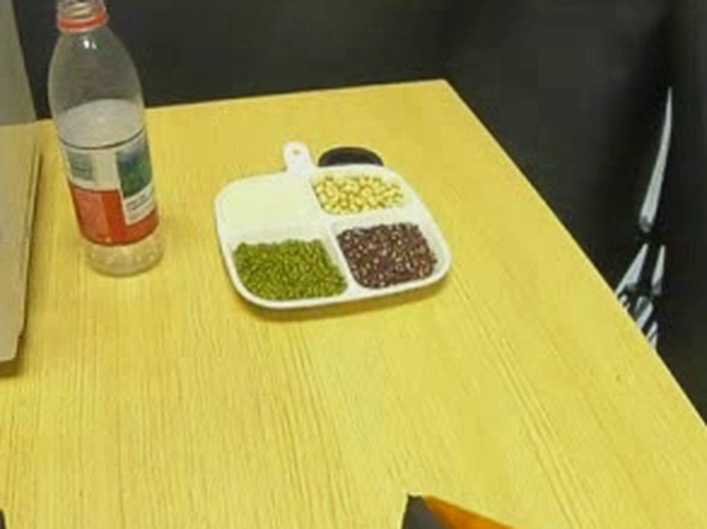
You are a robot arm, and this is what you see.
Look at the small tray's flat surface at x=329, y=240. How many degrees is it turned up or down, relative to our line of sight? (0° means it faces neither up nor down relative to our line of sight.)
48° up

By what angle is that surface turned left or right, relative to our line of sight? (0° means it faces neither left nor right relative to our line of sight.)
1° right

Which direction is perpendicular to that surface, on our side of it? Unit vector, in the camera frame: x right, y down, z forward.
x=0.03, y=-0.72, z=-0.69

